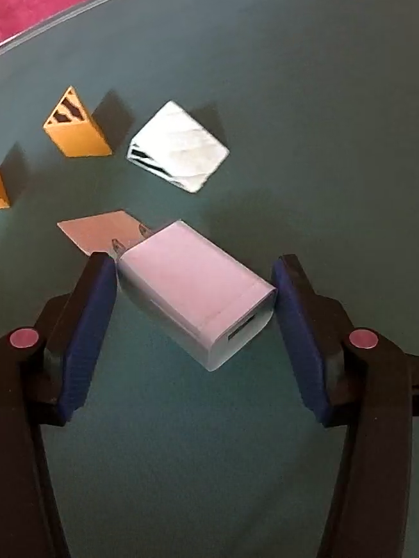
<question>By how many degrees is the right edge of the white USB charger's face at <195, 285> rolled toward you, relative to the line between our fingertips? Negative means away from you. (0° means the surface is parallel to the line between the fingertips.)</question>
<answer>8</answer>
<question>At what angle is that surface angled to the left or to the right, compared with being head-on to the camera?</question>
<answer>8 degrees left</answer>
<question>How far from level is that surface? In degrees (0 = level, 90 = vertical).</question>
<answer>16 degrees</answer>
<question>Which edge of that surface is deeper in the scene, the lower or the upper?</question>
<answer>upper</answer>
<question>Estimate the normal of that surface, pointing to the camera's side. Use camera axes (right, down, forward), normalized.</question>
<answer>[-0.10, -0.56, -0.82]</answer>
